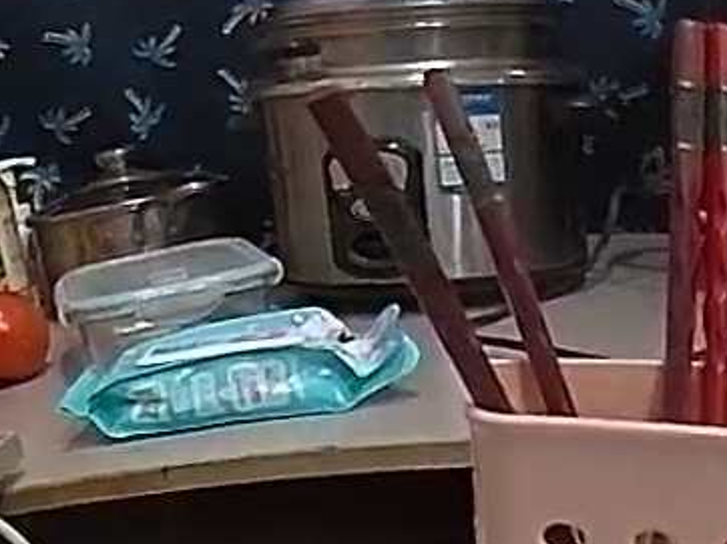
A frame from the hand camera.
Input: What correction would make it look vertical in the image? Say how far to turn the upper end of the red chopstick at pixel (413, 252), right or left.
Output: Turn it right by 29°.
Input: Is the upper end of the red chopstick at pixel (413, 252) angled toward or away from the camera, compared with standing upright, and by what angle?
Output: Toward the camera by 12°.
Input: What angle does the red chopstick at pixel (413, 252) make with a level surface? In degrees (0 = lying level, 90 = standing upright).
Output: 66°.
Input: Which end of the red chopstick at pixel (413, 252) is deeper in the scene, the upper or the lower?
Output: The lower end.
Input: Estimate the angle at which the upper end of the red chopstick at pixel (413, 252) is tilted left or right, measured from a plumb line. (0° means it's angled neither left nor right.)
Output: Left by 21°.
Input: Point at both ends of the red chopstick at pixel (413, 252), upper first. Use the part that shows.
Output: (322, 95) and (498, 415)
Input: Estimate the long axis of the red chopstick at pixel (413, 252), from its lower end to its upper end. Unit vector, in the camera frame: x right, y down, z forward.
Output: (-0.44, -0.83, -0.35)
